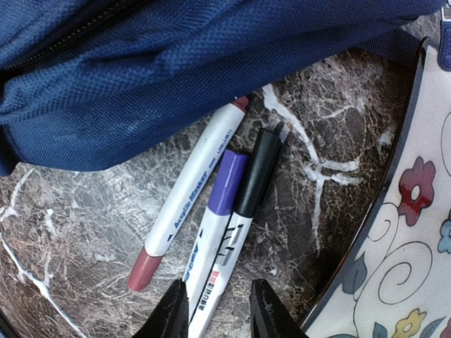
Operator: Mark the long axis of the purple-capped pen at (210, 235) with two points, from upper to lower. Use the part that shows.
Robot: (237, 152) and (182, 317)
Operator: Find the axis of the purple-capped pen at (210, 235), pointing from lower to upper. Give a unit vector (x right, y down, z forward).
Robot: [0.30, -0.94, -0.14]
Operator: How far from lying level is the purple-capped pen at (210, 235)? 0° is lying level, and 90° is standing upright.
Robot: 0°.
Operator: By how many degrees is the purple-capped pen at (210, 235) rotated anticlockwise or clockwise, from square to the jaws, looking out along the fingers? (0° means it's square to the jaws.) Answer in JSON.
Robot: {"direction": "clockwise", "degrees": 18}
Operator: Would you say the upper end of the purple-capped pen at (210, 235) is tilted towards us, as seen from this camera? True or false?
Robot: True.
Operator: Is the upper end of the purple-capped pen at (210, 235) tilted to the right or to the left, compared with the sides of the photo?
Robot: Right.
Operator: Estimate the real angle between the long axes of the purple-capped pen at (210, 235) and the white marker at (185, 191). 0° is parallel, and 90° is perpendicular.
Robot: 13°.
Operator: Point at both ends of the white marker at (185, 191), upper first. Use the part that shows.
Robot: (241, 95) and (132, 290)
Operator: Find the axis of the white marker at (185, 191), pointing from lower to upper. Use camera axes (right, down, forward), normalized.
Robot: [0.50, -0.86, -0.12]
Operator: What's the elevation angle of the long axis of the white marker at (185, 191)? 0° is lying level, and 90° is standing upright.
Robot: 1°.
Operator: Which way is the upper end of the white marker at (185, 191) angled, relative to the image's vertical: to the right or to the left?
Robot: Right.
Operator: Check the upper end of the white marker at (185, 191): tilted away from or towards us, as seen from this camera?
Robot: Towards.
